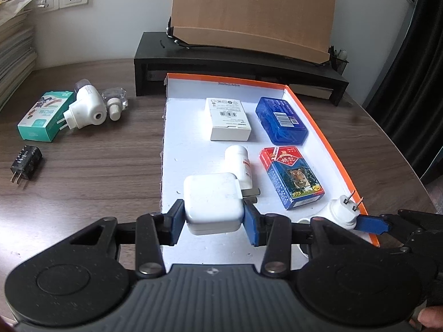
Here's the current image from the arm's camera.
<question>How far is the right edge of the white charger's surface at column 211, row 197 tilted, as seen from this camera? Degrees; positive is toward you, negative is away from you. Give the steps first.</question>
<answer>Normal (right, down, forward): (0.03, -0.65, -0.76)
Result: 0</answer>
